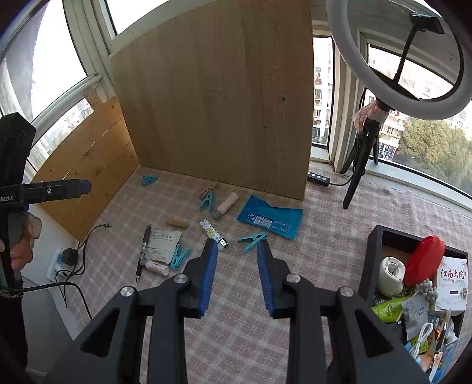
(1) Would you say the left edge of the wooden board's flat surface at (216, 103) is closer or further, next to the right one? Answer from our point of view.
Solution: further
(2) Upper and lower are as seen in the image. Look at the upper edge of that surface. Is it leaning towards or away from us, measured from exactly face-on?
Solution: towards
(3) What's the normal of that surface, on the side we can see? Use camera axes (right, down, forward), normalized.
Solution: (-0.45, 0.59, -0.67)
